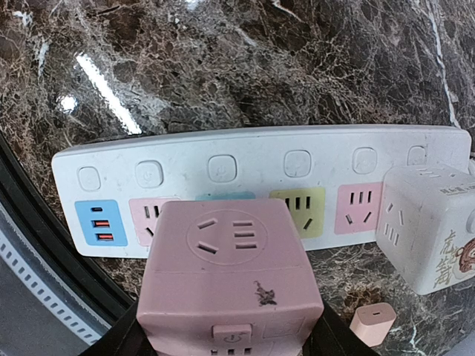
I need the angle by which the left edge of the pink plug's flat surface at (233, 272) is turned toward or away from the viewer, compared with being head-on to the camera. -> 0 deg
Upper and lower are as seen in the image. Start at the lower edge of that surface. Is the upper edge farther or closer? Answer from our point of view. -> farther
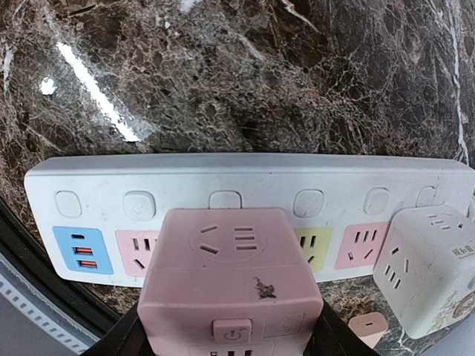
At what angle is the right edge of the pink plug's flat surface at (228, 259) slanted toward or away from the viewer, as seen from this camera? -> 0 deg
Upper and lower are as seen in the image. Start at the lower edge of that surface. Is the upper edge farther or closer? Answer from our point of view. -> farther
